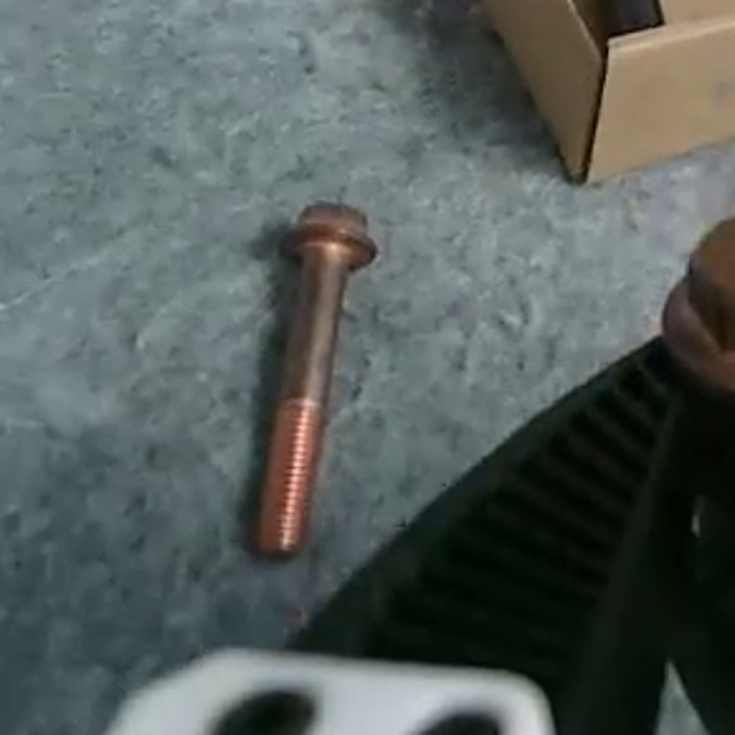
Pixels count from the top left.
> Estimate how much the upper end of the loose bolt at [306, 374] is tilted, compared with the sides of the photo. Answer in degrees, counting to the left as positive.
-10
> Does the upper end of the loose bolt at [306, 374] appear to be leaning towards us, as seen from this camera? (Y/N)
N
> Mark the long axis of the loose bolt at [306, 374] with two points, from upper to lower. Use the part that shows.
[336, 203] and [274, 556]
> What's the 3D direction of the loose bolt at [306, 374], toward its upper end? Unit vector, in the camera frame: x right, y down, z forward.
x=0.10, y=-0.94, z=0.32
